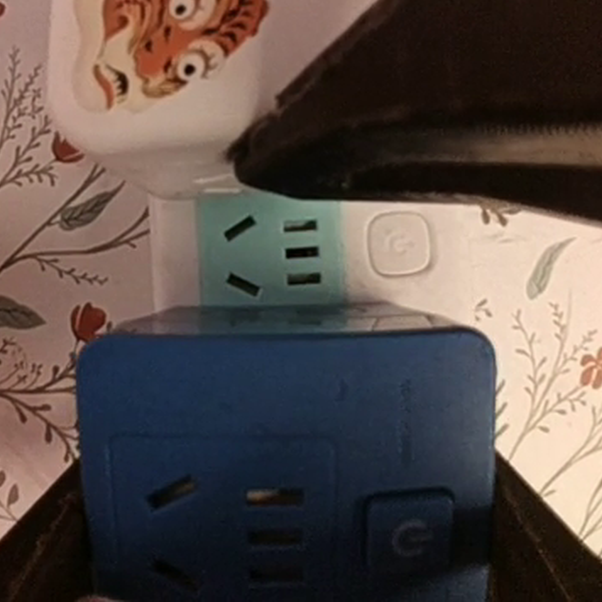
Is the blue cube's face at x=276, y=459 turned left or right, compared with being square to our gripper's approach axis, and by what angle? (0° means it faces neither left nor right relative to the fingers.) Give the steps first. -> Normal (right, down, forward): [0.03, 0.05, -1.00]
Fingers: [-0.02, -0.60, 0.80]
Result: right by 1°
